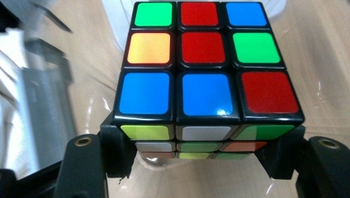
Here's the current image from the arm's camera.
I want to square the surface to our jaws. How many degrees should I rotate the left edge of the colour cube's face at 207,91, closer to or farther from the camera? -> turn it 1° closer to the camera
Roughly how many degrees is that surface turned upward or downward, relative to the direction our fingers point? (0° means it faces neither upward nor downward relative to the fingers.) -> 42° up
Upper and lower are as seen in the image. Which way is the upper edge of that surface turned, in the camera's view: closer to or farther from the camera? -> farther
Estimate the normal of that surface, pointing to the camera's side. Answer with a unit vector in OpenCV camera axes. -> x=-0.01, y=-0.42, z=-0.91
